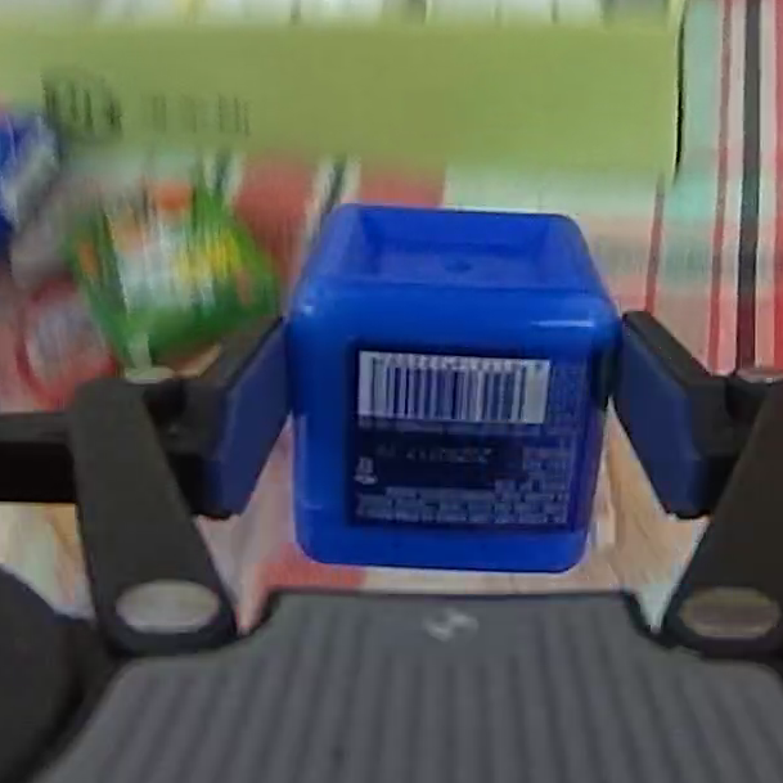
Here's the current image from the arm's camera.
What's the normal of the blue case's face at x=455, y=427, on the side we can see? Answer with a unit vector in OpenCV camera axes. x=-0.07, y=0.37, z=-0.93
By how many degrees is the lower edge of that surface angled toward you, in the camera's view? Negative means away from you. -24
